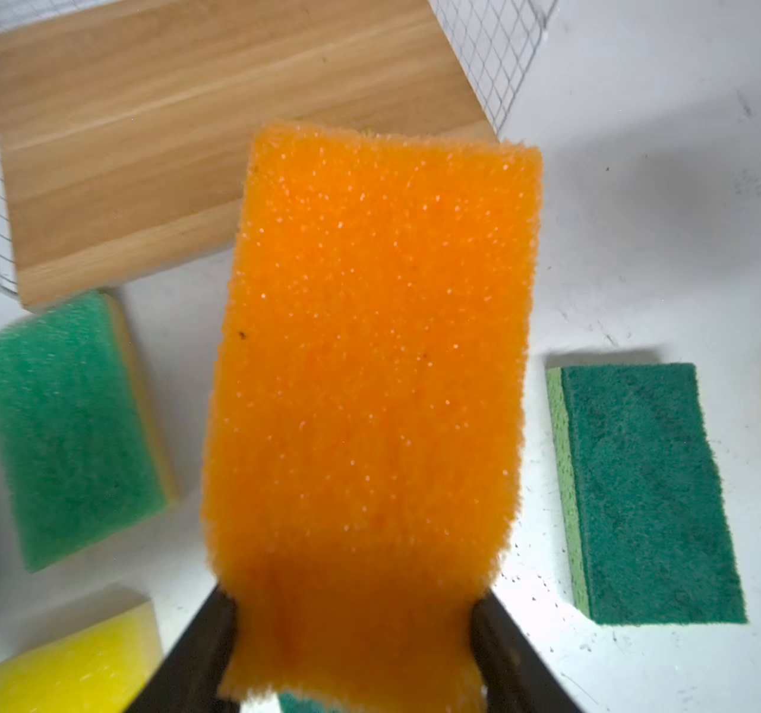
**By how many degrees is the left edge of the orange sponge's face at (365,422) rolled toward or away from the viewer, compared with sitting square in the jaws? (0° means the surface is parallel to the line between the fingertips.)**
0°

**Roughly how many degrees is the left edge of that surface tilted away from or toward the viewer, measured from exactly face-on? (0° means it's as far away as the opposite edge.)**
3° toward

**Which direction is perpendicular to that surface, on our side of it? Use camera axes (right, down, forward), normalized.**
(0.08, -0.15, -0.99)

